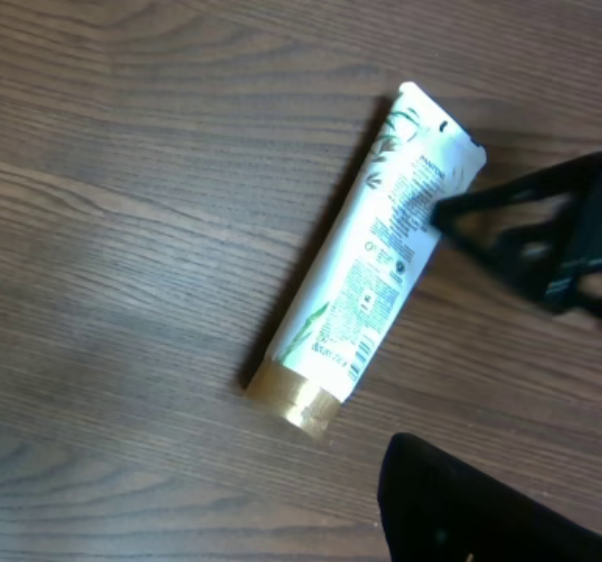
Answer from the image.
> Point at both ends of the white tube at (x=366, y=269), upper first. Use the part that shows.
(x=456, y=95) and (x=287, y=420)
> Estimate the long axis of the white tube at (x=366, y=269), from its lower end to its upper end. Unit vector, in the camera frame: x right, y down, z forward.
[0.43, -0.85, 0.30]
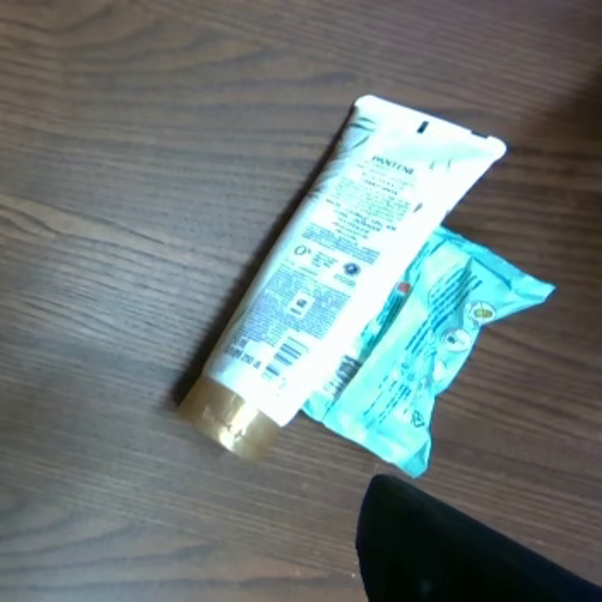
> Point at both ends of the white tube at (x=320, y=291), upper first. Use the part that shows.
(x=440, y=115) and (x=216, y=439)
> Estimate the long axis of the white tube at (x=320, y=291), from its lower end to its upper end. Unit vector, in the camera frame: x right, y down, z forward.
[0.50, -0.79, 0.36]
